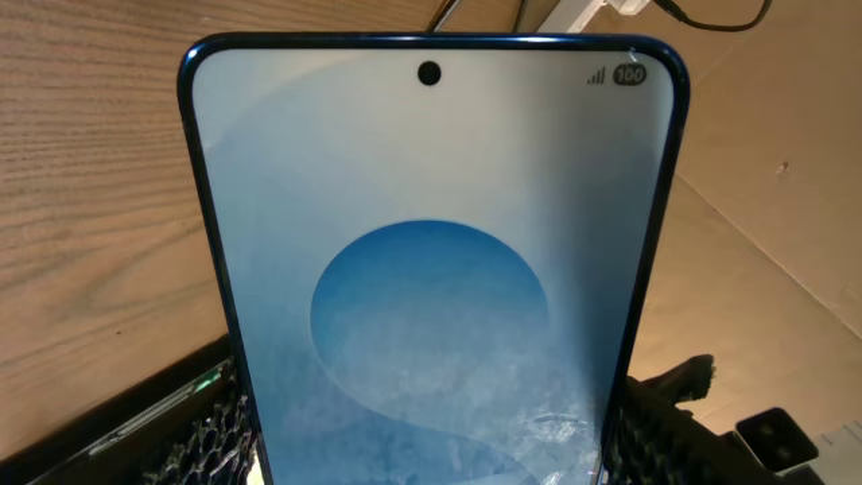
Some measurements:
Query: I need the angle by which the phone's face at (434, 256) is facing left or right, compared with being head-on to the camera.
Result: 0 degrees
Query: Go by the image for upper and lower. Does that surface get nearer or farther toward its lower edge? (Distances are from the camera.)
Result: Farther
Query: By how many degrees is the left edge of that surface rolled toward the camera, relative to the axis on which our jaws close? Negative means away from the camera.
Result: 0
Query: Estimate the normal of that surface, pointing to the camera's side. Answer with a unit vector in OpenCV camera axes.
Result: x=-0.02, y=0.36, z=-0.93
